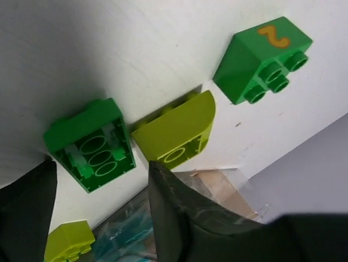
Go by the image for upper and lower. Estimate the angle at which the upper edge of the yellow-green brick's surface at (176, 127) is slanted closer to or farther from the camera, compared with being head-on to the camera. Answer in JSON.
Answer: {"direction": "farther", "degrees": 19}
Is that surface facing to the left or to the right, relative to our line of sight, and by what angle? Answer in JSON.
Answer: {"direction": "left", "degrees": 1}
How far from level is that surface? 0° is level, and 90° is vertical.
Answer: 85°
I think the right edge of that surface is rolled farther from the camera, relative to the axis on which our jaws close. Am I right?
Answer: No
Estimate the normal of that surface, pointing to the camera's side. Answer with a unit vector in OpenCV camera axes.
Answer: x=-0.02, y=-0.31, z=-0.95
